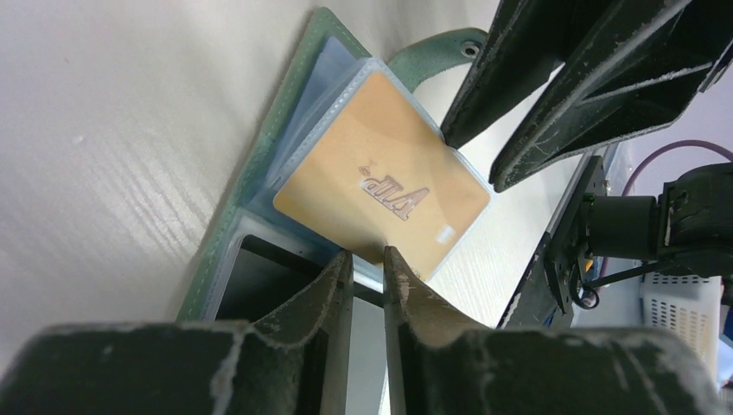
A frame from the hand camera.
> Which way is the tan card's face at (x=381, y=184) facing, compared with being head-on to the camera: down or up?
down
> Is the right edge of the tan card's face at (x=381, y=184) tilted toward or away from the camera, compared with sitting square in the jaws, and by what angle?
away by 26°
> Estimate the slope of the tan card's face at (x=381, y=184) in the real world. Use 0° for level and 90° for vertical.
28°
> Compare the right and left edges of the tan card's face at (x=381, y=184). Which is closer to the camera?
left
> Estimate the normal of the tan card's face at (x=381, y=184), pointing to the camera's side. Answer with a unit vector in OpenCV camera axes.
x=0.43, y=0.36, z=-0.83
